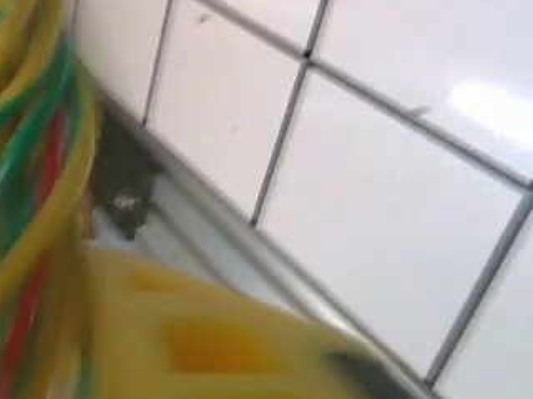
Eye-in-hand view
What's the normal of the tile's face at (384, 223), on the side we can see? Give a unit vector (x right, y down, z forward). x=-0.71, y=0.23, z=-0.67
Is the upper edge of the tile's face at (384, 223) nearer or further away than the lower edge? Nearer
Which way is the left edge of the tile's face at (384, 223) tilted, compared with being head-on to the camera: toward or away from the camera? Away
